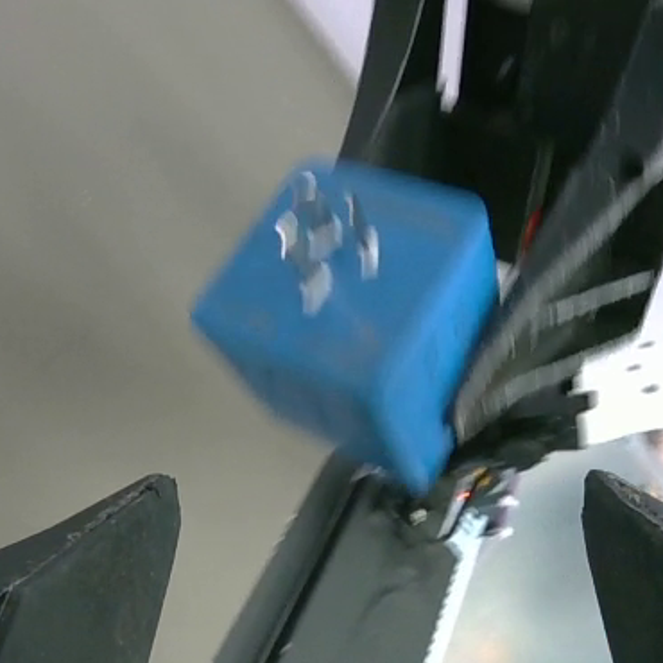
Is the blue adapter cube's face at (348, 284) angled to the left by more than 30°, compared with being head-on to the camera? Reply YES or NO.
NO
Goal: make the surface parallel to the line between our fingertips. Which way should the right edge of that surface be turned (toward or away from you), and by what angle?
turn it 13° away from me
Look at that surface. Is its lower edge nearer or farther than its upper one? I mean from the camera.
nearer
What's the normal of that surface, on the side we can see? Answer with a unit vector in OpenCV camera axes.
(-0.29, -0.54, -0.79)
